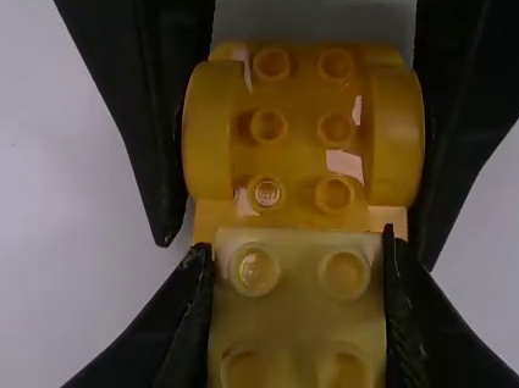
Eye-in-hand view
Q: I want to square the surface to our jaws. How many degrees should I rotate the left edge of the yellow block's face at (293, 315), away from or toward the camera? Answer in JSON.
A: {"turn": "none", "degrees": 0}
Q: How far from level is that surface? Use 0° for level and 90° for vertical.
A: 3 deg
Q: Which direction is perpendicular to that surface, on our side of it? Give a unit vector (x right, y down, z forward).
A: [-0.05, -0.11, -0.99]
